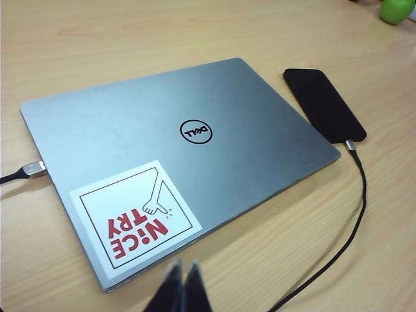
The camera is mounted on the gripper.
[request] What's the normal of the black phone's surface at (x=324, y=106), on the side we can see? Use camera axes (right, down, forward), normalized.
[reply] x=0.20, y=-0.62, z=-0.76
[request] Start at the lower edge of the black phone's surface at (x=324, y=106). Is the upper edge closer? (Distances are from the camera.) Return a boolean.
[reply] false
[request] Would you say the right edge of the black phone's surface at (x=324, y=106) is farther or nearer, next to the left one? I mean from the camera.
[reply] farther
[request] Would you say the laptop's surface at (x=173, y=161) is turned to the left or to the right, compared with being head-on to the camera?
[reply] right
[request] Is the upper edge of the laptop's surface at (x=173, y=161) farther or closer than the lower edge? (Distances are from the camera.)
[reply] farther
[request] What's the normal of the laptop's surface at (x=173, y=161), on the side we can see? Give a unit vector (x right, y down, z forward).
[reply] x=0.21, y=-0.62, z=-0.75
